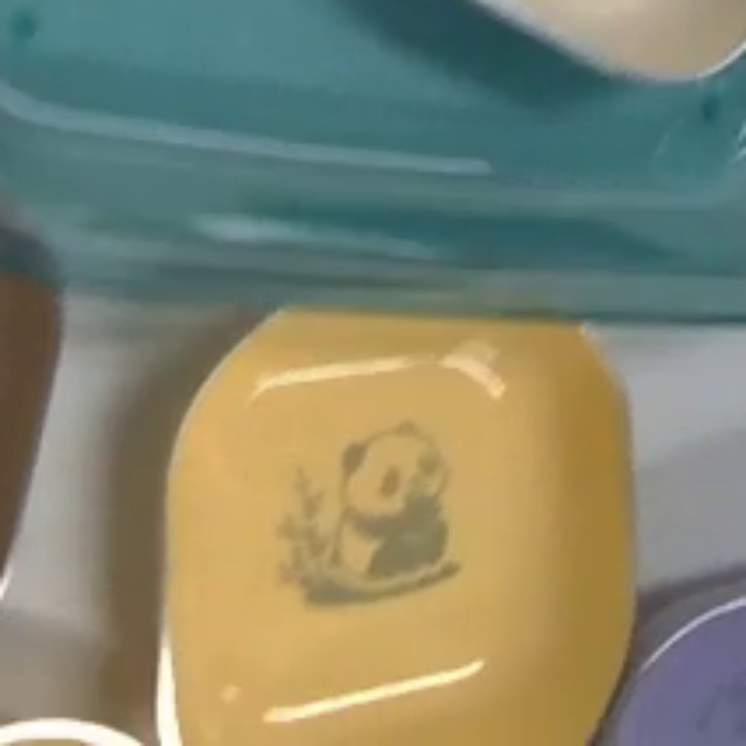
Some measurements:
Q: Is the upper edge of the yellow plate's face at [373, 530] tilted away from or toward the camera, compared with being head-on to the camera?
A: Toward the camera
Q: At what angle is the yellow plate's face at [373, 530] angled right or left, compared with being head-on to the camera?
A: 24 degrees right
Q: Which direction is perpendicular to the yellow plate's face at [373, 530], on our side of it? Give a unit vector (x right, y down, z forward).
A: [0.39, 0.17, -0.91]
